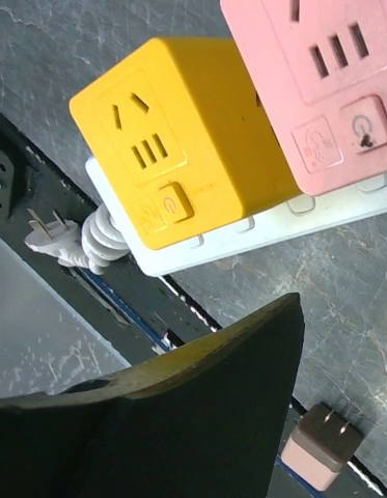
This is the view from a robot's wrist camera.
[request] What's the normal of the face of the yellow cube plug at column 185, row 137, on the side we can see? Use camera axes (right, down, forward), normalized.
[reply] x=-0.73, y=0.36, z=-0.57
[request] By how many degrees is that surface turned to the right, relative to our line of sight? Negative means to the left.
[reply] -50
